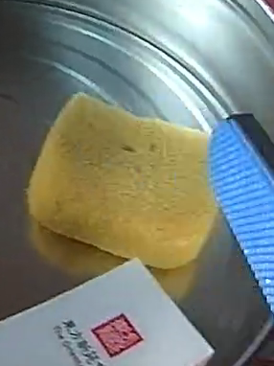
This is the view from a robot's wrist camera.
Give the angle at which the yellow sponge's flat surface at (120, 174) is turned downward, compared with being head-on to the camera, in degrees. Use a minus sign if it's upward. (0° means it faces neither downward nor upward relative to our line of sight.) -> -36
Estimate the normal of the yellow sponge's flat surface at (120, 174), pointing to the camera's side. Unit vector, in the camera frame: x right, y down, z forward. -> [0.08, -0.57, -0.82]
